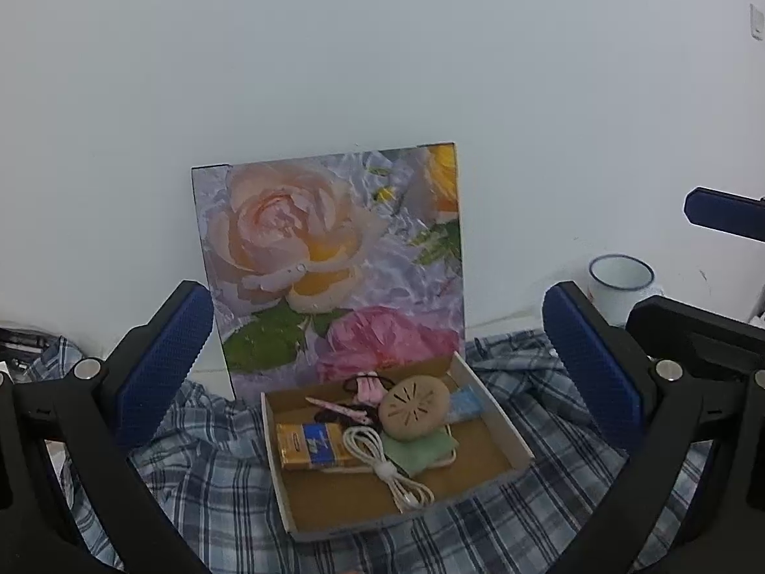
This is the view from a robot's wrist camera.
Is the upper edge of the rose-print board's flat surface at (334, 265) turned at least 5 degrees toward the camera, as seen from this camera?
Yes.
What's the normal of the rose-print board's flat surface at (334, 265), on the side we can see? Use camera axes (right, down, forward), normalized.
[0.19, 0.30, -0.94]
